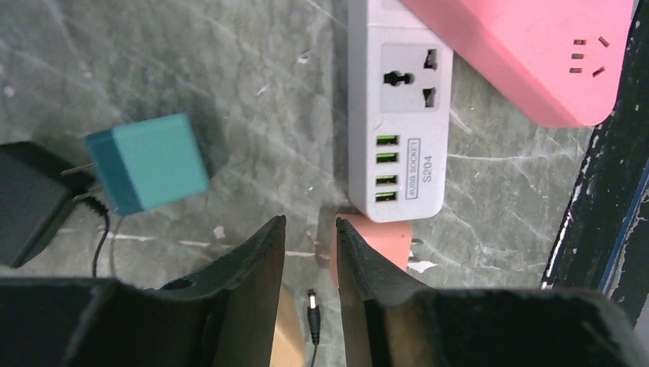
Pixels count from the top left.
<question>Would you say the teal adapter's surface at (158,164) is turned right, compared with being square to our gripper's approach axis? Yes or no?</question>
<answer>Yes</answer>
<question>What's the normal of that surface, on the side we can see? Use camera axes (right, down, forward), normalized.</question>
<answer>x=0.37, y=0.18, z=-0.91</answer>
